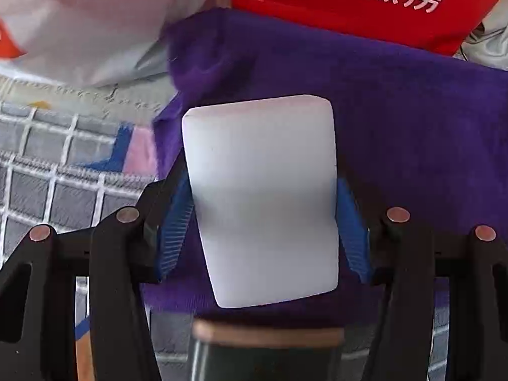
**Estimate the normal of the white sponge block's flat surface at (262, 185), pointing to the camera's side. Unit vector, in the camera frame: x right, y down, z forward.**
x=0.12, y=0.21, z=-0.97

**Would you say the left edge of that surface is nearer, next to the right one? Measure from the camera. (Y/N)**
Y

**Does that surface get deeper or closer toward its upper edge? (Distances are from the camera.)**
closer

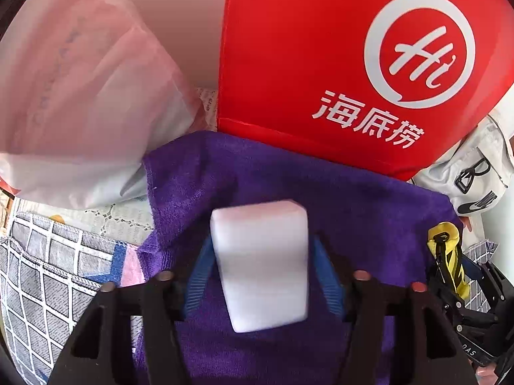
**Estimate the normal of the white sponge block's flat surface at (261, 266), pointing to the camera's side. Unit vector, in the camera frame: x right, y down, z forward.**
x=0.12, y=0.06, z=-0.99

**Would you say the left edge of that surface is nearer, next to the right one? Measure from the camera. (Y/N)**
Y

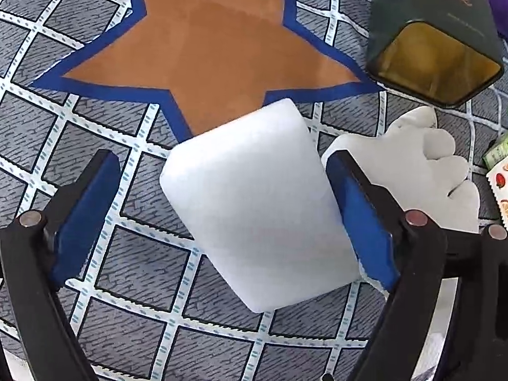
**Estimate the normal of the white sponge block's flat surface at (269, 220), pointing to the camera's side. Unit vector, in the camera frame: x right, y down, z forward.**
x=0.06, y=0.40, z=-0.91

